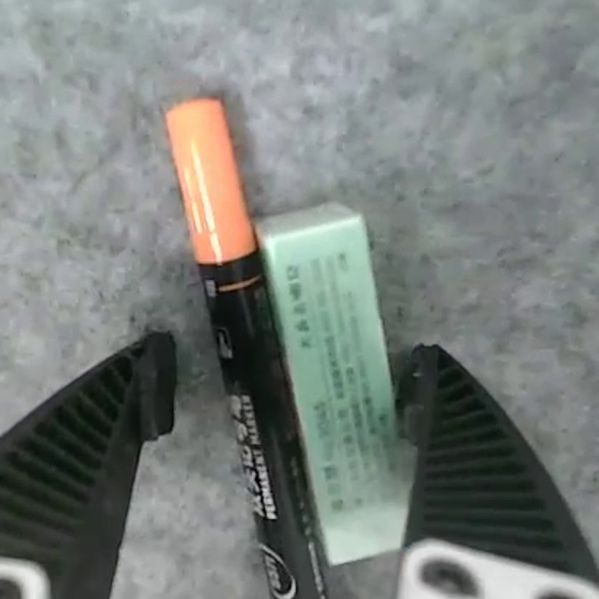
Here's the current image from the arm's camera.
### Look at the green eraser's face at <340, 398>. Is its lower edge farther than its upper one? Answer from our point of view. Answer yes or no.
yes

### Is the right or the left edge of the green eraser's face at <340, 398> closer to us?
left

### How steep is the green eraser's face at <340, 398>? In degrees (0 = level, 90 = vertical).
3 degrees

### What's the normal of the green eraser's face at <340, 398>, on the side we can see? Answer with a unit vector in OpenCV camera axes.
(0.18, 0.26, -0.95)

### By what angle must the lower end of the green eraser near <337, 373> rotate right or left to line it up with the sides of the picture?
turn it 11 degrees left

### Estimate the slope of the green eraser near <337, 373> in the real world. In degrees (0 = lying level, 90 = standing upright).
0 degrees

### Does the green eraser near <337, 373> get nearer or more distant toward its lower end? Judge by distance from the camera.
more distant

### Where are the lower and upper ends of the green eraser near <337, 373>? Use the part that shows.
<371, 560> and <306, 208>

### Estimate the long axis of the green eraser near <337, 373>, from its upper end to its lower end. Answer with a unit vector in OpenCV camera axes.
(0.18, 0.94, 0.29)

